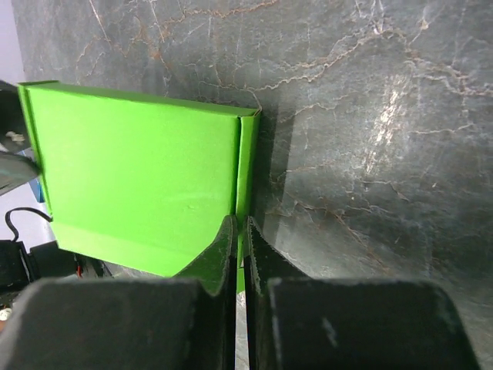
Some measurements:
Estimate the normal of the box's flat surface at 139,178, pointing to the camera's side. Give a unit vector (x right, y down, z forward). [-0.30, 0.39, -0.87]
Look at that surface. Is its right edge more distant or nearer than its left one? Nearer.
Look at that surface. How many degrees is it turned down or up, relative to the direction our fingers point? Up by 26 deg.
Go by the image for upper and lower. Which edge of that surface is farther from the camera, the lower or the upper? Lower.
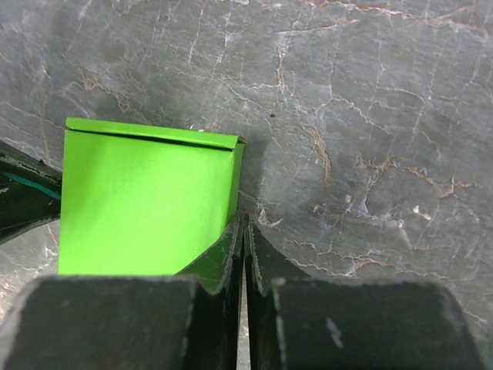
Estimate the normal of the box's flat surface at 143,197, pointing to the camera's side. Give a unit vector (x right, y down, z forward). [-0.15, 0.11, -0.98]
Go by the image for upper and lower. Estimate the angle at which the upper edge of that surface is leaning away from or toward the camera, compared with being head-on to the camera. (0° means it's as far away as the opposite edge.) Toward by 10 deg.
